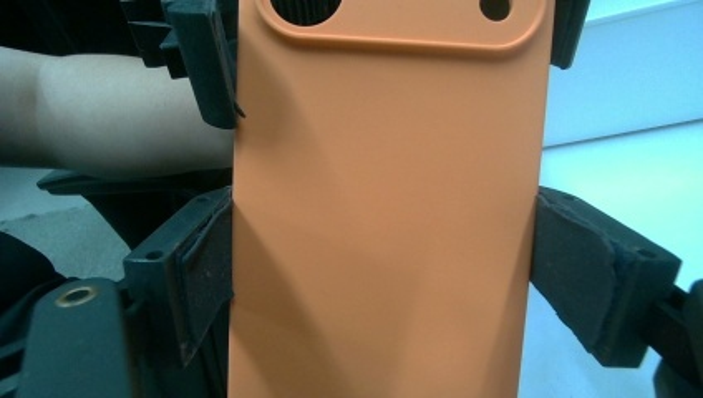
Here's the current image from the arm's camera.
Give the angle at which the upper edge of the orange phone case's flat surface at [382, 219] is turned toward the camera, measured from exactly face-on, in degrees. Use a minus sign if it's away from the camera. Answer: 12
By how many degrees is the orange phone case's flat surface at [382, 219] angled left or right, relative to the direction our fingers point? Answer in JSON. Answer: {"direction": "left", "degrees": 1}
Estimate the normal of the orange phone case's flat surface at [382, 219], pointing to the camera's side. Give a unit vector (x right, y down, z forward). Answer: [-0.01, 0.16, -0.99]
